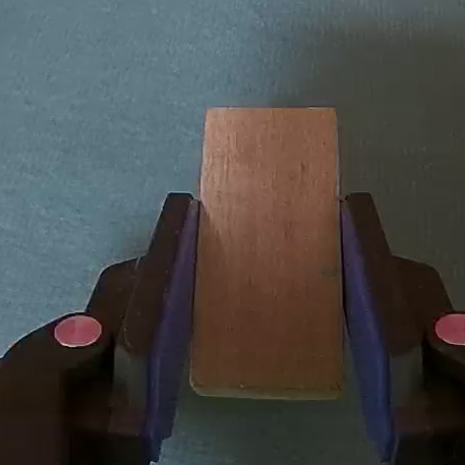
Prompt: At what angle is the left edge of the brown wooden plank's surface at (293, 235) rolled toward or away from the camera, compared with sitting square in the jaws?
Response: 3 degrees away from the camera

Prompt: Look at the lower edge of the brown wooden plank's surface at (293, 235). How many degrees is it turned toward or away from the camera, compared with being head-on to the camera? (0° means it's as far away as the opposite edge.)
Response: 19 degrees toward the camera

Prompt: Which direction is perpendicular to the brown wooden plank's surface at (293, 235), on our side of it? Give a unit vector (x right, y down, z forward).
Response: (-0.09, -0.33, -0.94)

